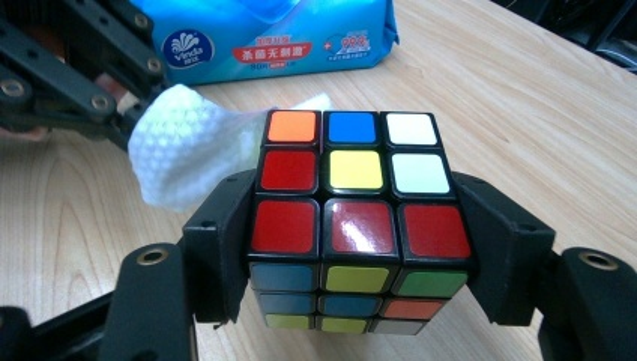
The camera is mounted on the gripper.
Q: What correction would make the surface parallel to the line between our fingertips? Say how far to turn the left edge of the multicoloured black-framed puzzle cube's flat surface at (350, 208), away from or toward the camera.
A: Turn it 1° away from the camera.
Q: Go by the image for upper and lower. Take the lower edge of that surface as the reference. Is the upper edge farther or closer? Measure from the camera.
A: Farther.
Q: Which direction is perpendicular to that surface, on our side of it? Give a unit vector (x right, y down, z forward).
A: (0.03, -0.60, -0.80)
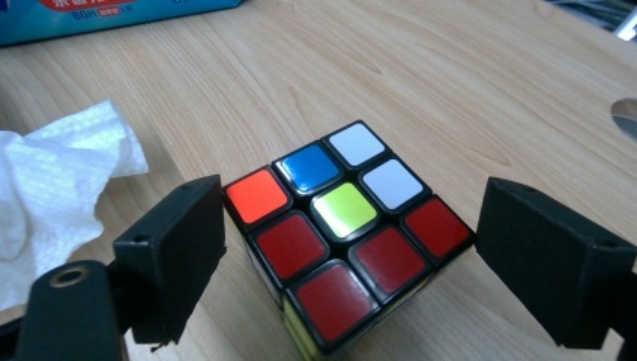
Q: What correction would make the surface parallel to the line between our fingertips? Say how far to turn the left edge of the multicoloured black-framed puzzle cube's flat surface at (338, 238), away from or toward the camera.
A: Turn it 2° away from the camera.
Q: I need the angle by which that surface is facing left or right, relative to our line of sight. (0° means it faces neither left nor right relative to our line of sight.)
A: 6° right.
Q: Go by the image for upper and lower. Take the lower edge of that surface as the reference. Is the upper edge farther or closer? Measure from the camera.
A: Farther.
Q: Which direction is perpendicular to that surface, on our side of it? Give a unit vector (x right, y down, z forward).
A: (0.05, -0.51, -0.86)
